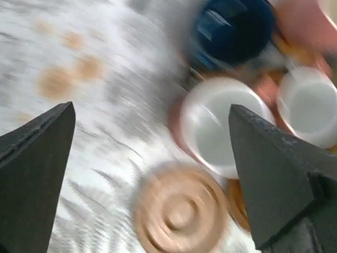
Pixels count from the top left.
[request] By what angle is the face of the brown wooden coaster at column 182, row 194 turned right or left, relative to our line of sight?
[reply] Right by 18 deg
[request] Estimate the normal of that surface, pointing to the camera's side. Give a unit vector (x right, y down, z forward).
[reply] [0.26, 0.04, -0.97]
